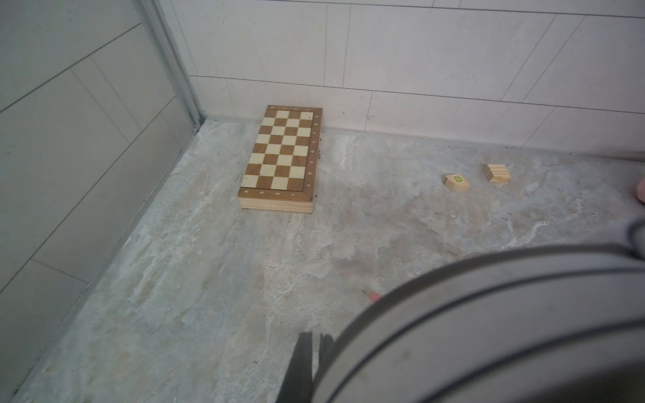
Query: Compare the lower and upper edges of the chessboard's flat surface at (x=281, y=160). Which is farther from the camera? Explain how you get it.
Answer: Normal (right, down, forward): [0.03, -0.61, -0.79]
Result: upper
